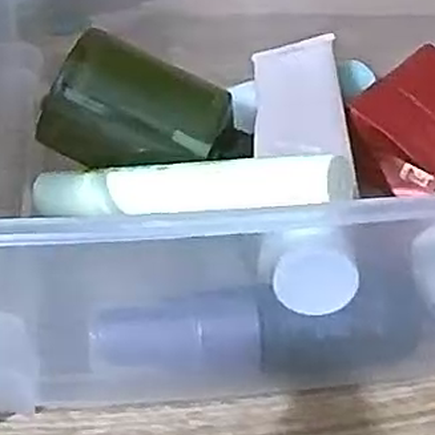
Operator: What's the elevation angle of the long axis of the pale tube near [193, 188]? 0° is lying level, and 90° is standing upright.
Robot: 27°
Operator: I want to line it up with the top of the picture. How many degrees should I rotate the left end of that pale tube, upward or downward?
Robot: Turn it up by 4°
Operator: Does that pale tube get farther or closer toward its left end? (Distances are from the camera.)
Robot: Farther
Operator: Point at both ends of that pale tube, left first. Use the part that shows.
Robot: [32, 197] and [354, 176]
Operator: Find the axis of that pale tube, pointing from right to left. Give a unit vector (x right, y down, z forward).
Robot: x=-0.83, y=0.04, z=0.55
